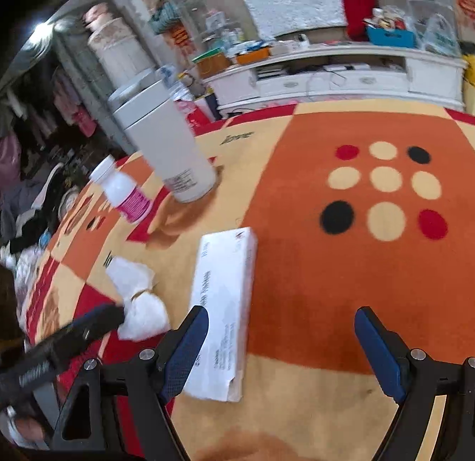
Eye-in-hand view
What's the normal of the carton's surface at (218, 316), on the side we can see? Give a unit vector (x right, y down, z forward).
(-0.44, -0.53, -0.72)

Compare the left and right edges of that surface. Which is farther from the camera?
The left edge.

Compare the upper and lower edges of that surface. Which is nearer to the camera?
The lower edge.

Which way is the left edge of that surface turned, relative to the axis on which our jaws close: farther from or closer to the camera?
Farther from the camera.

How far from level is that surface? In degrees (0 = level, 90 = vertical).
4 degrees.

